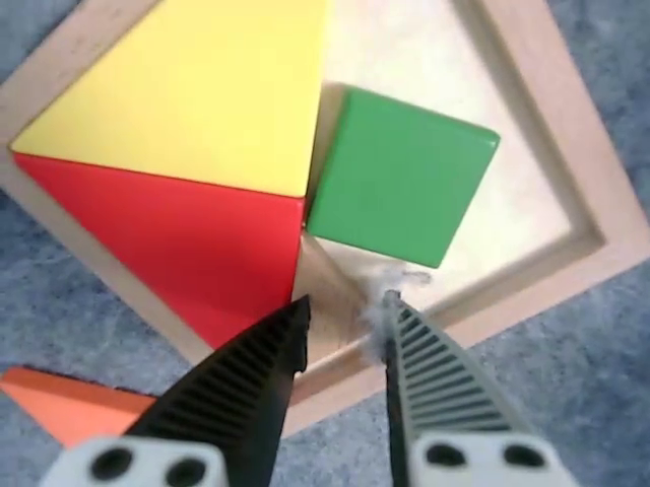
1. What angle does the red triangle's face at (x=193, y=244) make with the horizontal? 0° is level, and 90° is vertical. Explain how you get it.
Normal (right, down, forward): x=-0.05, y=0.49, z=-0.87
Up: x=-0.06, y=0.47, z=-0.88
Result: 1°
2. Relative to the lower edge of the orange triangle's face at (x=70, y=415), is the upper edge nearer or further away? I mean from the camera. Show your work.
Normal (right, down, forward): x=-0.05, y=0.45, z=-0.89
Result: nearer
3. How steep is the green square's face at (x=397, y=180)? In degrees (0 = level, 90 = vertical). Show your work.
Normal (right, down, forward): x=-0.02, y=0.47, z=-0.88
Up: x=-0.06, y=0.47, z=-0.88
Result: 2°
